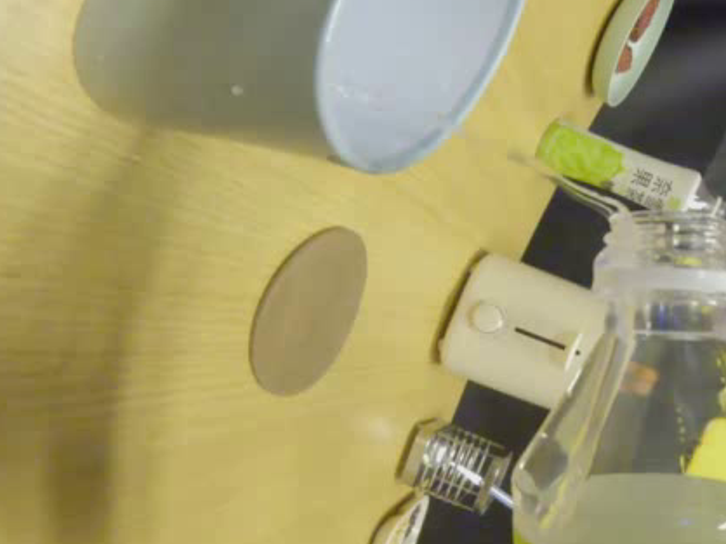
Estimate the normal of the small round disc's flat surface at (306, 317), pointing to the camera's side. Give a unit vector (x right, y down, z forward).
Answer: x=0.82, y=0.37, z=-0.43
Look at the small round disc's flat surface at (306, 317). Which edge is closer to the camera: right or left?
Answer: Left
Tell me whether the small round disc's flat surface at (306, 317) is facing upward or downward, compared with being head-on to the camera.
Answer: Down
